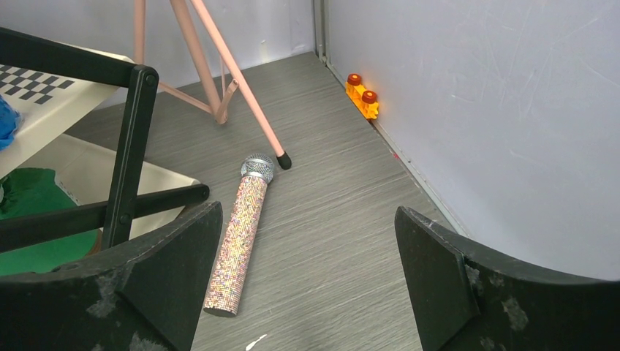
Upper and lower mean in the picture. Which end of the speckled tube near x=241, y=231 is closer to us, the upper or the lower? lower
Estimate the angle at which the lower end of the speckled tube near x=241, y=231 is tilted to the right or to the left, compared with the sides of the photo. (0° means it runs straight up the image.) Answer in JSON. {"direction": "left", "degrees": 16}
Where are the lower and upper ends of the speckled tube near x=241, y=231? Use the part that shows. x=217, y=315 and x=262, y=154
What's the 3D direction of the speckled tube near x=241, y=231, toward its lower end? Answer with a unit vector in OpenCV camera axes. [-0.11, 0.77, -0.63]
